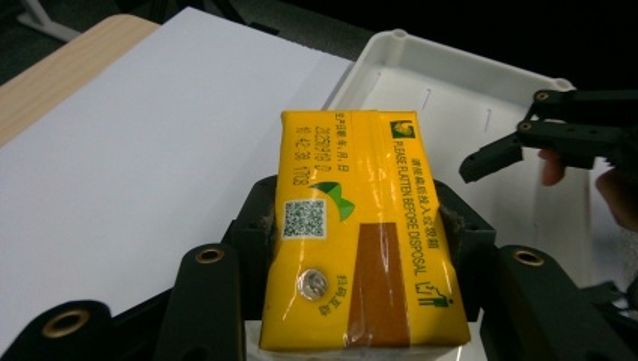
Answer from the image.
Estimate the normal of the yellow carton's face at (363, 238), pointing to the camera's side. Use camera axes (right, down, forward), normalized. x=0.05, y=-0.54, z=-0.84
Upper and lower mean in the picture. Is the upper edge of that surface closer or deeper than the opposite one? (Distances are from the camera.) deeper
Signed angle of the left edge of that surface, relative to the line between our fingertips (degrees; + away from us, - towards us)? -3
